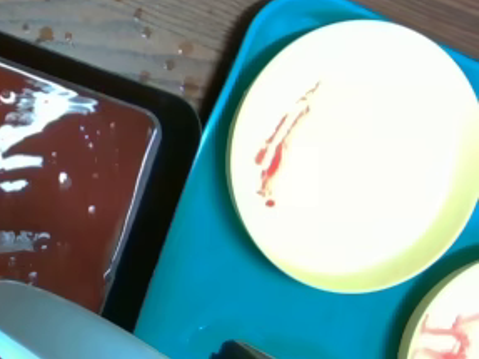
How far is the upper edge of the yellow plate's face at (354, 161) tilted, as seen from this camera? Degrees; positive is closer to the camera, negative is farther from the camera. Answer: 4
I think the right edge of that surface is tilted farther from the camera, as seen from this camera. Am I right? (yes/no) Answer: Yes.
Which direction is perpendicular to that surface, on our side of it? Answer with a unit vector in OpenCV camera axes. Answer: (0.54, 0.07, -0.84)
